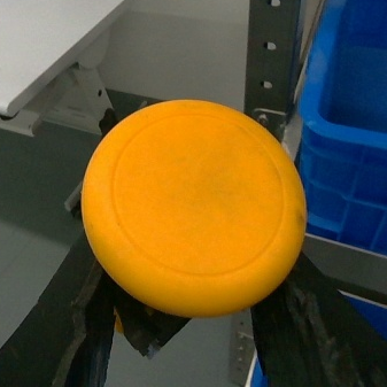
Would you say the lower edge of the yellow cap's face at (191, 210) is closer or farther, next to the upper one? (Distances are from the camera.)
Closer
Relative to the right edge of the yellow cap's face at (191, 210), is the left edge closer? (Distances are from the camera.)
Yep
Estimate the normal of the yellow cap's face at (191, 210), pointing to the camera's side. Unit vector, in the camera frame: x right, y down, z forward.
[0.17, -0.40, -0.90]
